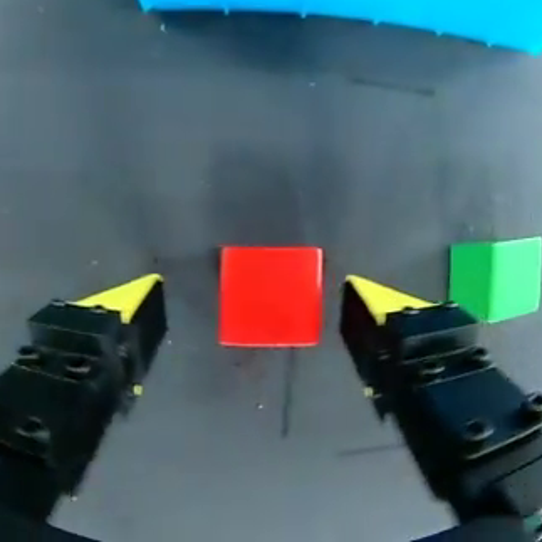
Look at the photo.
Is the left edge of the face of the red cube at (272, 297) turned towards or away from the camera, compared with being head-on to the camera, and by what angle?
towards the camera by 5°

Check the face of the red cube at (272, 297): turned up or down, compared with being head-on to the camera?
down

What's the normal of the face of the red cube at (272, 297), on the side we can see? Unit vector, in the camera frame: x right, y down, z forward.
[0.07, 0.10, -0.99]

